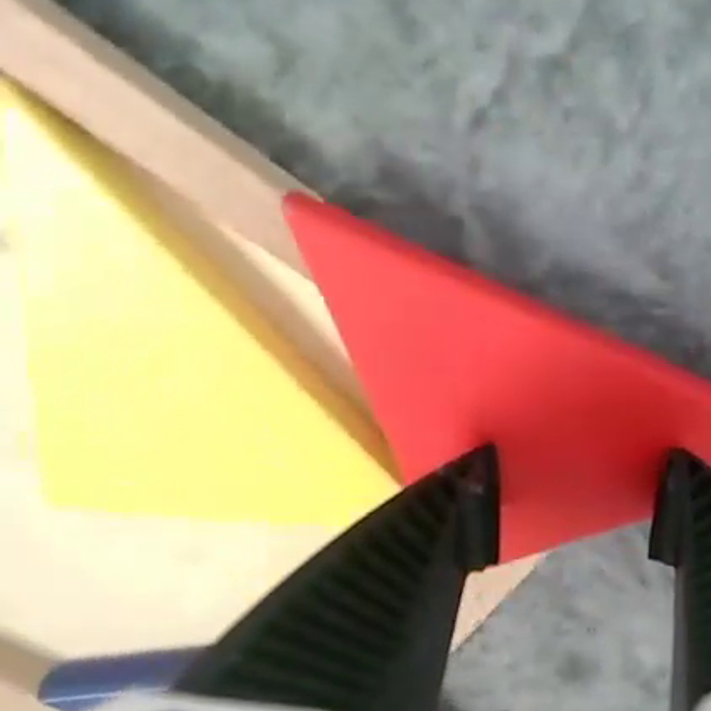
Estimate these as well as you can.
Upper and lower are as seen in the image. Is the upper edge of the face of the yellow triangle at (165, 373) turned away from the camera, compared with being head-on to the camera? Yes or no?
no
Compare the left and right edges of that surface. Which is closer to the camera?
right
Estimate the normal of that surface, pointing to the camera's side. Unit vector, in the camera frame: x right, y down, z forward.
(-0.23, 0.41, -0.88)
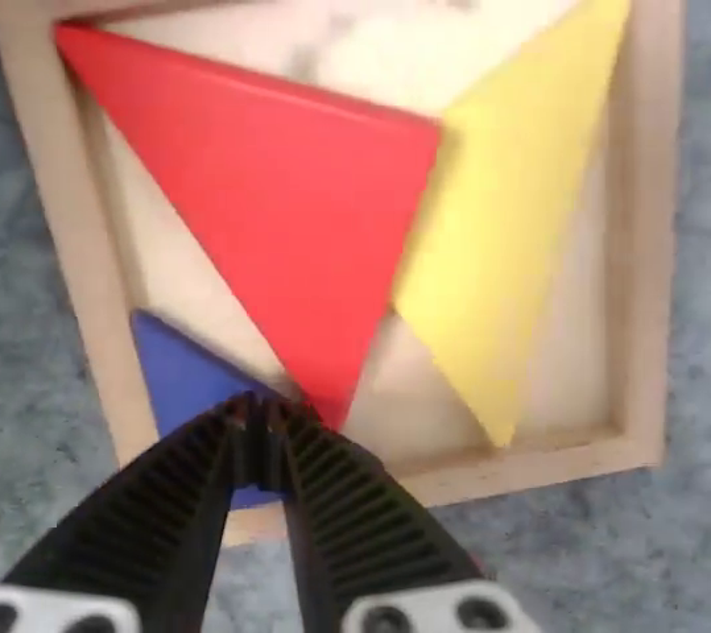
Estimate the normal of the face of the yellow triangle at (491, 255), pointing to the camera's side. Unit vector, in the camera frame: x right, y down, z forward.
(0.06, 0.31, -0.95)
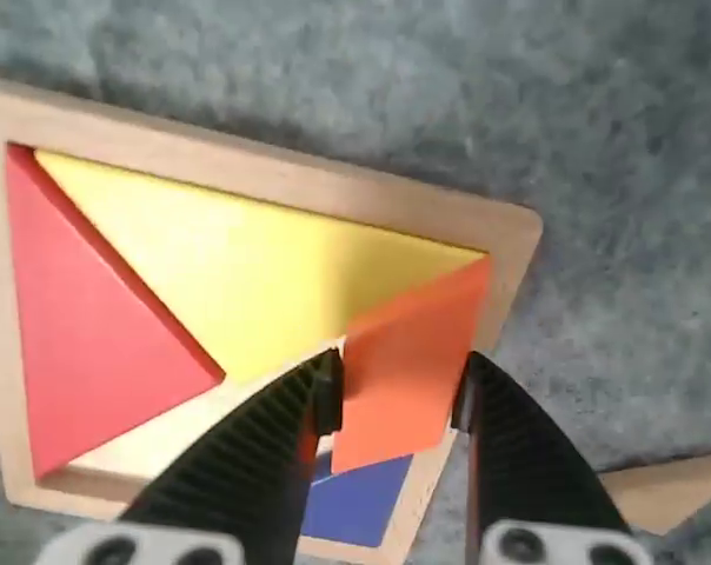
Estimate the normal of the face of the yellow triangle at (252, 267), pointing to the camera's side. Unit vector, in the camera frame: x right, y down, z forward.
(-0.09, 0.50, -0.86)
